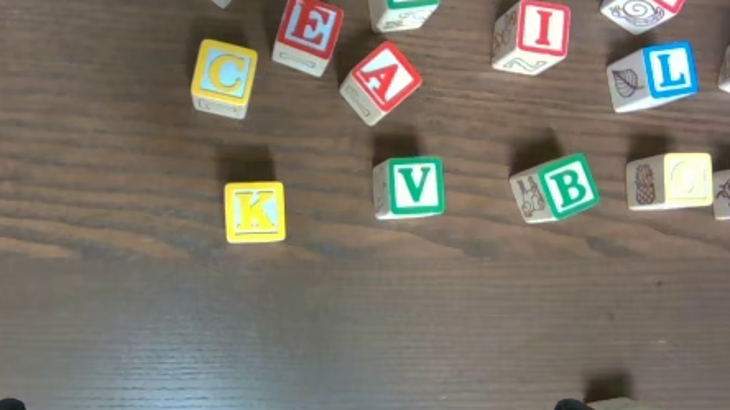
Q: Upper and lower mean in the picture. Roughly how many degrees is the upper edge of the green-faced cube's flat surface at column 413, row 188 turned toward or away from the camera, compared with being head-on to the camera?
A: 7 degrees away
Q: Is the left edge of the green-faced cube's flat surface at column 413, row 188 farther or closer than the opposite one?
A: Closer
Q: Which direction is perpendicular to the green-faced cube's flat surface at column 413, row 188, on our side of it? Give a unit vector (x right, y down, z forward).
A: x=0.22, y=-0.08, z=-0.97
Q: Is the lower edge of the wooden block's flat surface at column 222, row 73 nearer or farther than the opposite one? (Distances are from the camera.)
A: Nearer
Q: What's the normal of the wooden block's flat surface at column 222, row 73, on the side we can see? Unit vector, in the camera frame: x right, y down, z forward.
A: x=0.25, y=-0.08, z=-0.96
